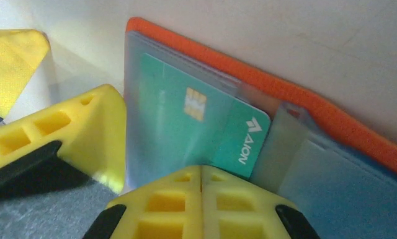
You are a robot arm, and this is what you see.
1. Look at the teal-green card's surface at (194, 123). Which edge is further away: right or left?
Left
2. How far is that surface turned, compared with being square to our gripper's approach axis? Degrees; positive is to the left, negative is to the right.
38
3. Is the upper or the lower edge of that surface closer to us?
Upper
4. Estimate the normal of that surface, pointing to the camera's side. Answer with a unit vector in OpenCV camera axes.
(-0.62, 0.40, -0.67)
